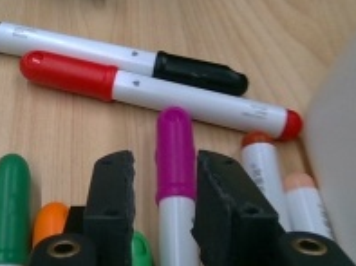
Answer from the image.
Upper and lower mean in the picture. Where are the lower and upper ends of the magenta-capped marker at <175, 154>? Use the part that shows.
<175, 202> and <175, 107>
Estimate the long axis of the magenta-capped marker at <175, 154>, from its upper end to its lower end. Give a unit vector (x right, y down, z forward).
x=0.01, y=0.83, z=-0.56
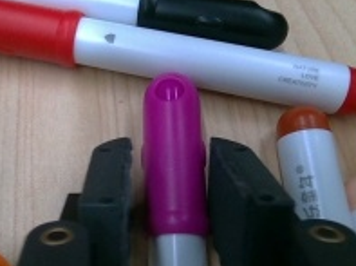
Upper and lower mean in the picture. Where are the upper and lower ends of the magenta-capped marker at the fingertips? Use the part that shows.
<168, 73> and <176, 235>
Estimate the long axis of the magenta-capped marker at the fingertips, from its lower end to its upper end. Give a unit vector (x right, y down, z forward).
x=-0.05, y=-0.92, z=0.38
